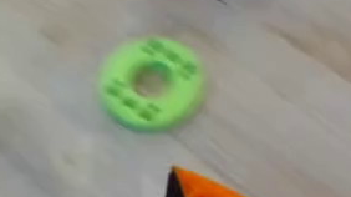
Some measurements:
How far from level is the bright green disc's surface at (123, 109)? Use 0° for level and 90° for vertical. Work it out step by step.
Normal (right, down, forward): [0.07, -0.40, -0.91]
Up: [0.08, -0.40, -0.91]
Result: 1°
